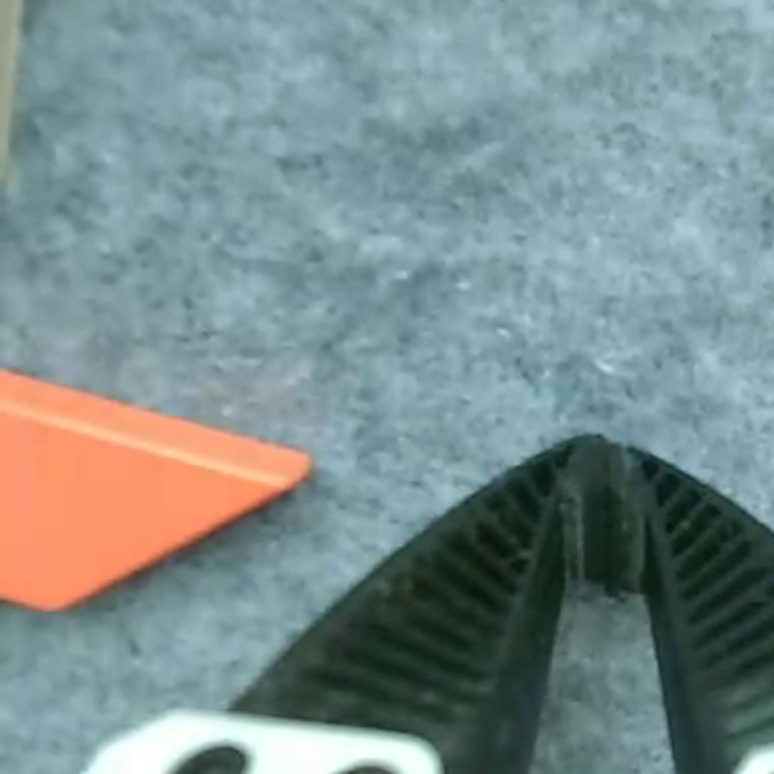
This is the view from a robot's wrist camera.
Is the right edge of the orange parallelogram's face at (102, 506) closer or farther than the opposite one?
closer
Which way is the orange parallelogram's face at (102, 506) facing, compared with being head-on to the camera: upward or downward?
down
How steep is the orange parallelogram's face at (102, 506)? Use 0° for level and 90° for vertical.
1°
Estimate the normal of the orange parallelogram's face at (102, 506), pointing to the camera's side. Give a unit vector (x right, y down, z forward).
x=-0.27, y=0.28, z=-0.92
